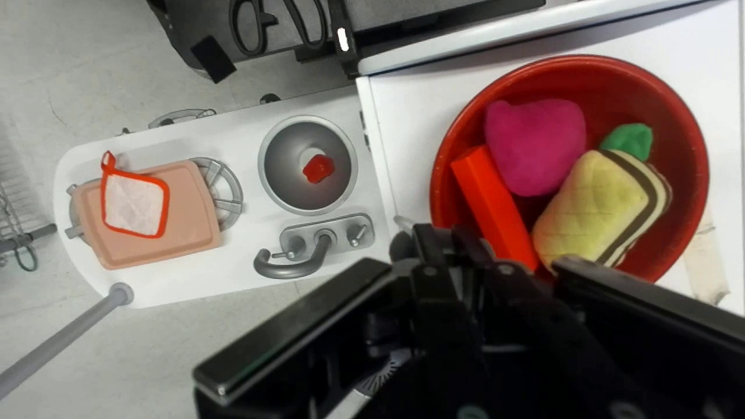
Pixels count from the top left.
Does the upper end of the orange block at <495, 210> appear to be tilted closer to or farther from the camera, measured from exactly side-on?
closer
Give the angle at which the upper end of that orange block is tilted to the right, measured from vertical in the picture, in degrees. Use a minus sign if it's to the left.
-28
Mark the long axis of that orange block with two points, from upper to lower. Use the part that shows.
<463, 151> and <528, 272>
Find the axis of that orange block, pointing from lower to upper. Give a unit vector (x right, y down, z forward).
(-0.50, -0.86, -0.14)
